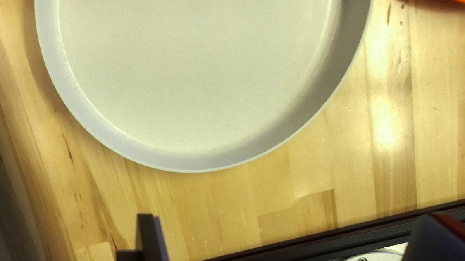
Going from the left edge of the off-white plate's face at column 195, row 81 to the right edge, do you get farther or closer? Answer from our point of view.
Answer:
Farther
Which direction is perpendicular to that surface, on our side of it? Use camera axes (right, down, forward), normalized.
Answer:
[0.25, 0.13, -0.96]
